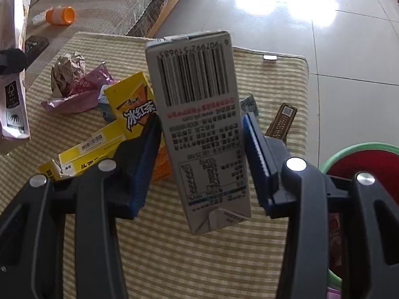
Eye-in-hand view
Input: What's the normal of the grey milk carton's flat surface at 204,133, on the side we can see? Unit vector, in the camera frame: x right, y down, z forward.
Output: (0.24, 0.42, -0.87)
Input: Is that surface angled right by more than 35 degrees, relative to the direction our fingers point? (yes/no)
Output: no
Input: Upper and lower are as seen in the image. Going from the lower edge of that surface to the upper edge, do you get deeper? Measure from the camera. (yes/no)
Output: no
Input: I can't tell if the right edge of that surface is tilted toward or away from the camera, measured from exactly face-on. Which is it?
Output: away
